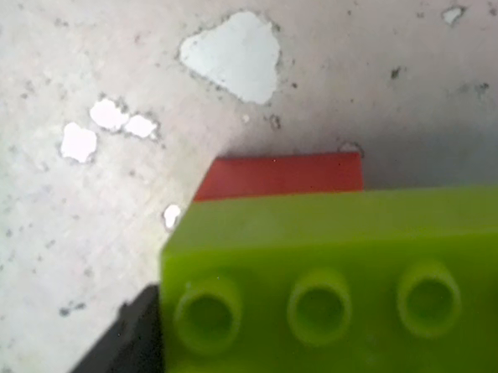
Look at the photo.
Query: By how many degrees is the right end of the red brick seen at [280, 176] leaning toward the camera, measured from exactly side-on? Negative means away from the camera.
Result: 2
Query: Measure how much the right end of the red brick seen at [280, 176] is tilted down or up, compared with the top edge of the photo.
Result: 4° up
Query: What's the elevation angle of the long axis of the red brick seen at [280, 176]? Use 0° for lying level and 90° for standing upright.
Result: 4°
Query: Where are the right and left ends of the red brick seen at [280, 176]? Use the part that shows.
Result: [363, 170] and [194, 182]
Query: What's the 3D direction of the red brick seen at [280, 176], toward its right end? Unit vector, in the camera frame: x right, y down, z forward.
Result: (1.00, -0.04, -0.08)
